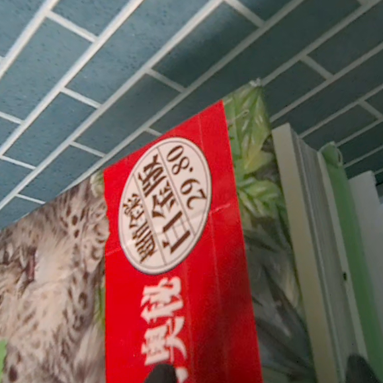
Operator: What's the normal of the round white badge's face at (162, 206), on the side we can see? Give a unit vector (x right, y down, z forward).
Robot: [-0.65, -0.30, -0.69]
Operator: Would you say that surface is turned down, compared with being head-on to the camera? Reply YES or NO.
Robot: NO
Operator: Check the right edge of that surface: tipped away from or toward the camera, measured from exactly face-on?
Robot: Toward.
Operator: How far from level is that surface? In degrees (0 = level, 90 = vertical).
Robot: 8°.
